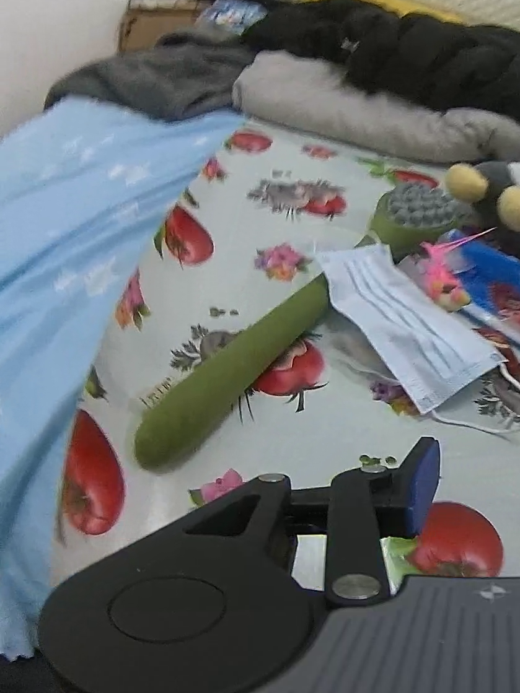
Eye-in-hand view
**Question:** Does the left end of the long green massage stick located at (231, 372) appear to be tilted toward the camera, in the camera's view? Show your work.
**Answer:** Ends: left (140, 466); right (330, 283)
Axis, right to left (right, down, forward): (-0.63, 0.55, -0.55)
Result: yes

